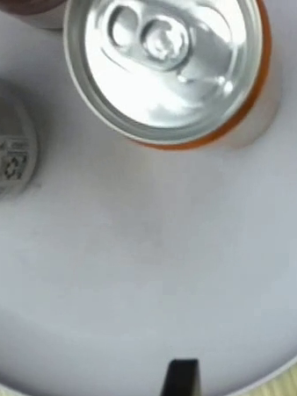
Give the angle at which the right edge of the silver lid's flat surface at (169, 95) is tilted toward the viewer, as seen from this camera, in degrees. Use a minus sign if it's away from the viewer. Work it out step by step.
Normal (right, down, forward): x=-0.28, y=0.12, z=-0.95
Result: 14
